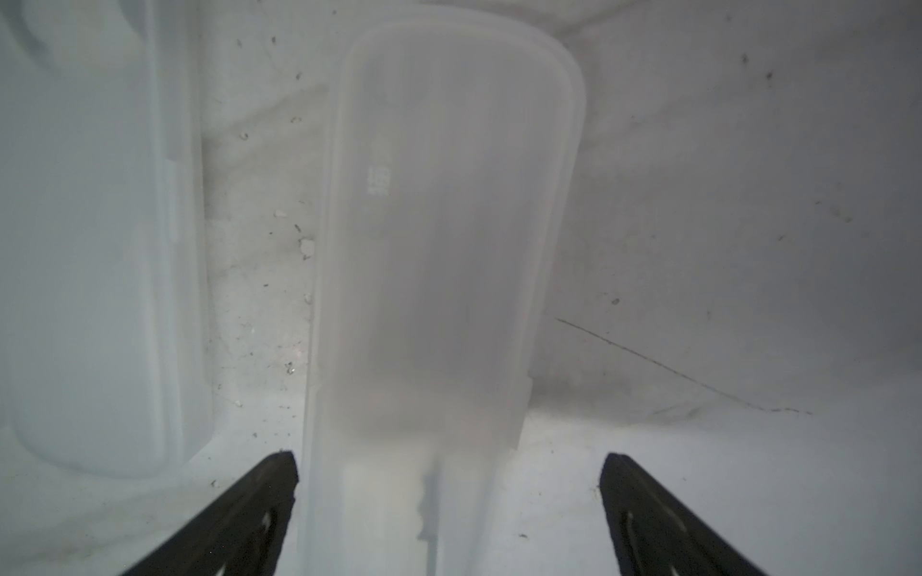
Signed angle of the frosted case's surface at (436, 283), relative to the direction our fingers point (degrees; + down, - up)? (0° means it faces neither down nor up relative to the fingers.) -13
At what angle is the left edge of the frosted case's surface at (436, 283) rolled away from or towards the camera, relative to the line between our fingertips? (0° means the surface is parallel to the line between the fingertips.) 3° away from the camera.
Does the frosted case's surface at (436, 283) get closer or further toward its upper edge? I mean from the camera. Closer.
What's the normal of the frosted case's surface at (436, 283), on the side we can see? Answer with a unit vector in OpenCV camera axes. [-0.03, 0.23, -0.97]
